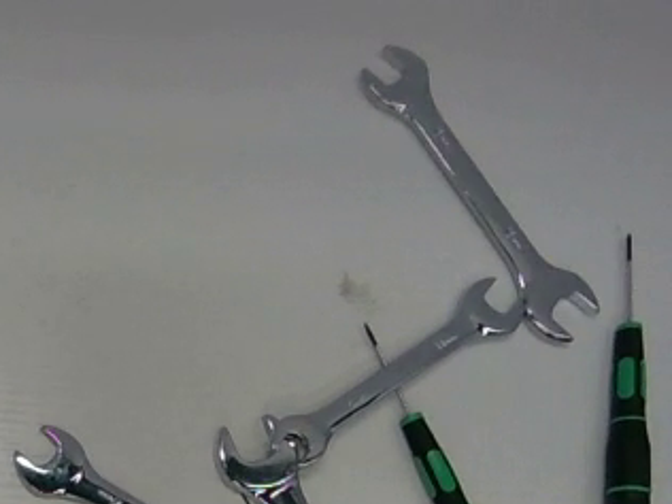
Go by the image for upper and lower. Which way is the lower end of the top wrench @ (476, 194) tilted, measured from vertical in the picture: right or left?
right
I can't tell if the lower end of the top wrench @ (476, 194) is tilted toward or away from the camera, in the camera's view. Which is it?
toward
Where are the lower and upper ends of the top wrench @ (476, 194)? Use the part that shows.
(577, 336) and (375, 54)
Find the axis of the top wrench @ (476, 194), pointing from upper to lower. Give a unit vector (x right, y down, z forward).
x=0.56, y=0.81, z=-0.18
